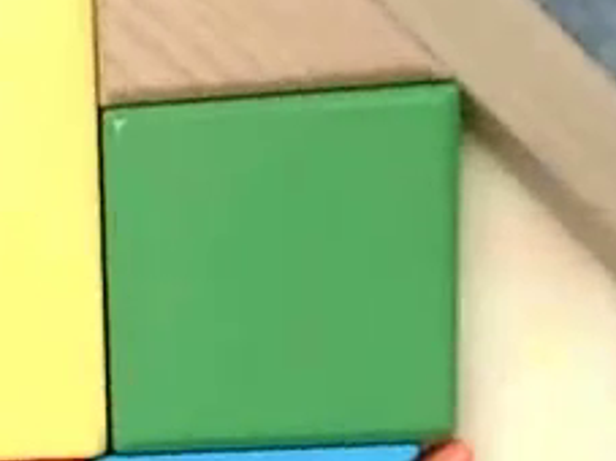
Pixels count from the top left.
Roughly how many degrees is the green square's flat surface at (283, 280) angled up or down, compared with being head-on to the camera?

0 degrees

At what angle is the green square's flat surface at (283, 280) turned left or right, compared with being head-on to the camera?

right by 11 degrees

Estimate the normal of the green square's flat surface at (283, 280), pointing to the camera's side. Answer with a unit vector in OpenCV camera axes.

(0.21, -0.04, -0.98)

